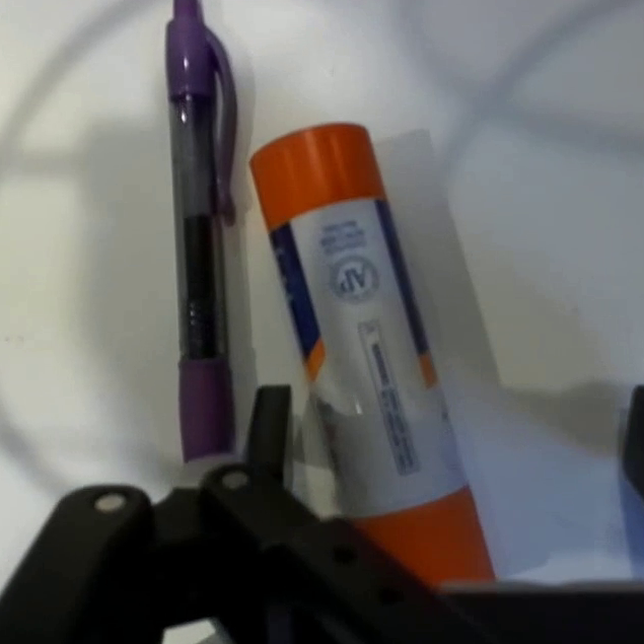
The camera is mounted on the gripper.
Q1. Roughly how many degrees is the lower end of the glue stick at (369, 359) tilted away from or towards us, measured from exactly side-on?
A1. 2 degrees towards us

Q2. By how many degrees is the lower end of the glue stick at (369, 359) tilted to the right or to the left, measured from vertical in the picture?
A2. 15 degrees to the right

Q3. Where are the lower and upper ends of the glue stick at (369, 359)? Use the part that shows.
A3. (433, 594) and (306, 129)

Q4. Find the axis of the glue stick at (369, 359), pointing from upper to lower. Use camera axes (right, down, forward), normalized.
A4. (0.26, 0.96, -0.09)

